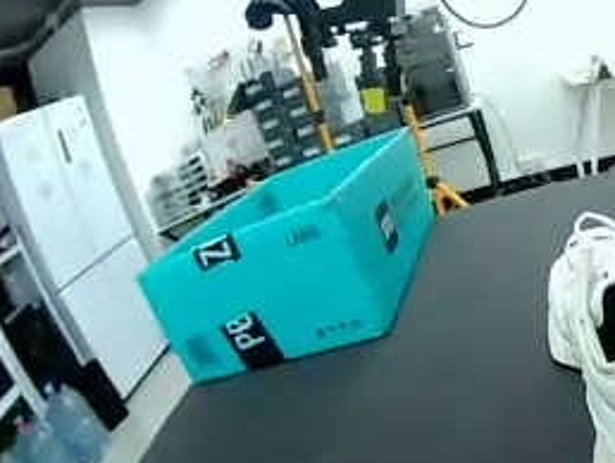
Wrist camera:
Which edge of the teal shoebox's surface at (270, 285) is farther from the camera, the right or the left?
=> Left
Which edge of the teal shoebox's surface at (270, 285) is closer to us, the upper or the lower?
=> Upper
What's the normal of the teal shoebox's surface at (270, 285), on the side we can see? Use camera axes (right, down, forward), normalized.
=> [-0.32, 0.36, -0.87]
